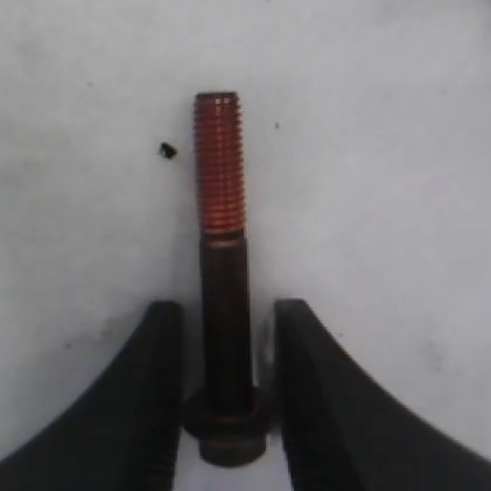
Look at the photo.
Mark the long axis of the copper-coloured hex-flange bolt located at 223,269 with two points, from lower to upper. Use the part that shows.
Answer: 228,466 and 219,92
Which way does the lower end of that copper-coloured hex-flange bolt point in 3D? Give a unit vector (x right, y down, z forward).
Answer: x=0.01, y=0.97, z=0.25
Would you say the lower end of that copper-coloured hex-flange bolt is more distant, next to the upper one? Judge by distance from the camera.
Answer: Yes.
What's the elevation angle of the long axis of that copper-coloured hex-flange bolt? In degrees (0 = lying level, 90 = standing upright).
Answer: 5°.
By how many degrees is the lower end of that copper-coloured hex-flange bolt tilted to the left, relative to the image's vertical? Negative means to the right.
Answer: -1
